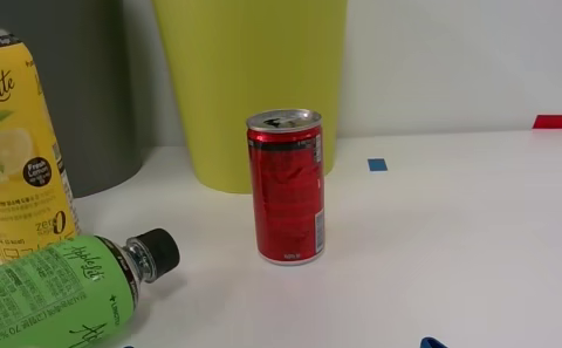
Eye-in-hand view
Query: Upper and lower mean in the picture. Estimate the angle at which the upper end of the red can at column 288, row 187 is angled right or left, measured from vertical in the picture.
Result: Left by 3°
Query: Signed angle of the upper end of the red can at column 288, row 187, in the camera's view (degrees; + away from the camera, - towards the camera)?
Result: -25
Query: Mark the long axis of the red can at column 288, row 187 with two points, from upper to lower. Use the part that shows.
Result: column 284, row 109 and column 292, row 264
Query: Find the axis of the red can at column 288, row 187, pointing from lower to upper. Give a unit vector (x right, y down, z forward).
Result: (-0.06, -0.92, -0.38)
